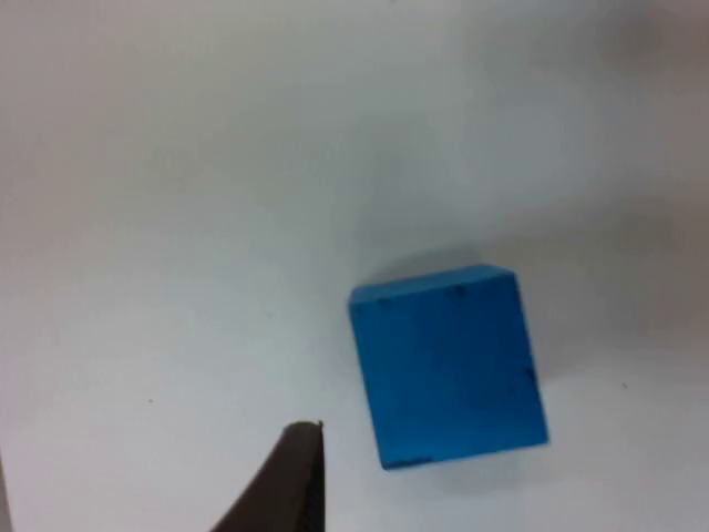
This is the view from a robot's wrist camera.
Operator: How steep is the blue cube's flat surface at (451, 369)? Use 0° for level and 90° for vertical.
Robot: 2 deg
